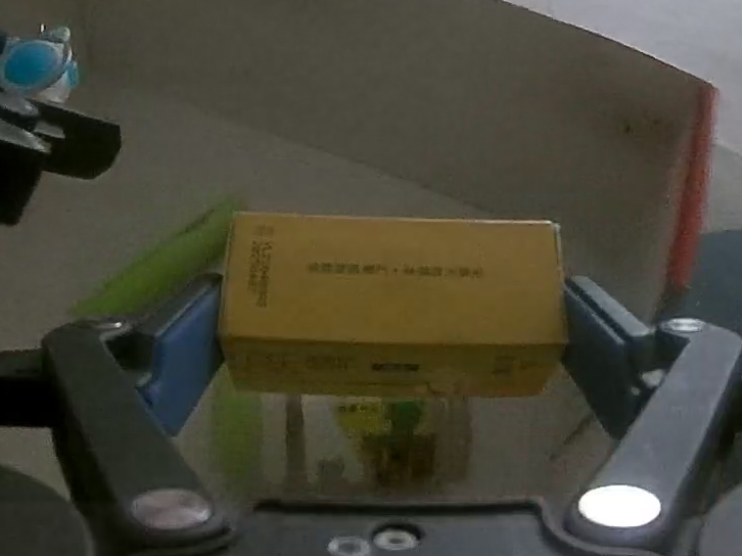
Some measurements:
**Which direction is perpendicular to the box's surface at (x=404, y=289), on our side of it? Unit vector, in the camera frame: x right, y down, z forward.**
(0.02, -0.43, -0.90)

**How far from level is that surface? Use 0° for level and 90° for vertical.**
6°.

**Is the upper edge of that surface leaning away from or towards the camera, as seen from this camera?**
Away.

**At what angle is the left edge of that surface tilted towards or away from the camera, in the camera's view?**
Towards by 4°.

